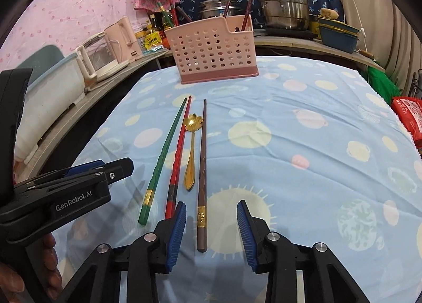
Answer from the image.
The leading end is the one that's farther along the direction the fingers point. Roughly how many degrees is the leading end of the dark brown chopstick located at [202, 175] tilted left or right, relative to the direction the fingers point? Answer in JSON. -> {"direction": "left", "degrees": 1}
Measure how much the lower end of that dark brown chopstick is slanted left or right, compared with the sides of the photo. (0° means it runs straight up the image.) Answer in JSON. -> {"direction": "left", "degrees": 1}
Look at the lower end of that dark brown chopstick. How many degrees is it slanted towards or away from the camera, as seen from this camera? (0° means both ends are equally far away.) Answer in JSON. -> {"direction": "towards", "degrees": 48}
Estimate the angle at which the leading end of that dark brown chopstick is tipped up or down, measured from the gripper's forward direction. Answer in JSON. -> {"direction": "up", "degrees": 35}
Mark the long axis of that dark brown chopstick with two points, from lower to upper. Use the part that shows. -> [202, 252] and [205, 99]
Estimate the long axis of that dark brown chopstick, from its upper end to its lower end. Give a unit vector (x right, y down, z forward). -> [0.01, 0.70, -0.71]
